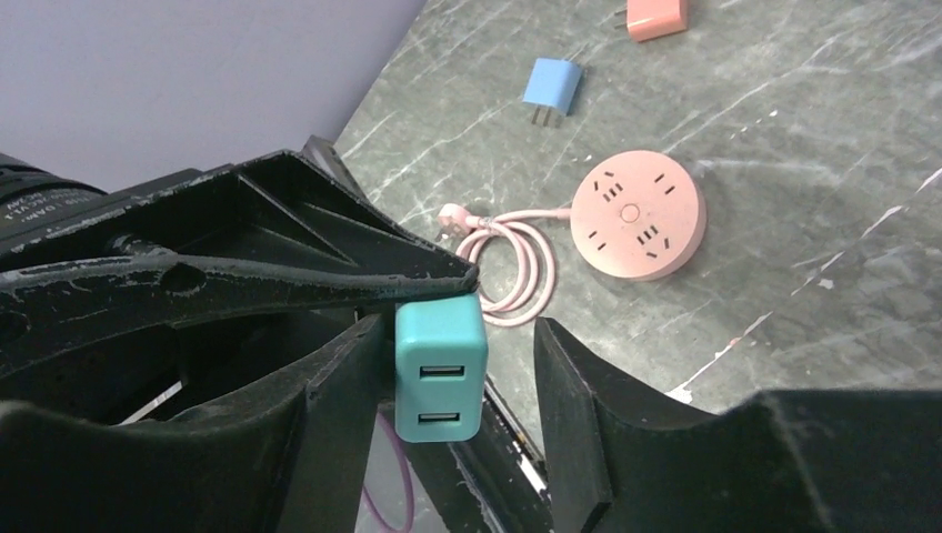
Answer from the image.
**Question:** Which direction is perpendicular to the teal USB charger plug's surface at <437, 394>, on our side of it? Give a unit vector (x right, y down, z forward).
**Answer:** [0.04, 0.45, -0.89]

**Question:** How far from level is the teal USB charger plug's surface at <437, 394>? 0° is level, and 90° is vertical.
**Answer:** 51°

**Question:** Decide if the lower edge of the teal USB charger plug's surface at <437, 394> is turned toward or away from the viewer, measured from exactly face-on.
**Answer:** away from the viewer

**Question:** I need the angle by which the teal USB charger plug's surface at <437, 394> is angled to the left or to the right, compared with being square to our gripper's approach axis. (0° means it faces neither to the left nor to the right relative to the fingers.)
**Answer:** 4° to the right

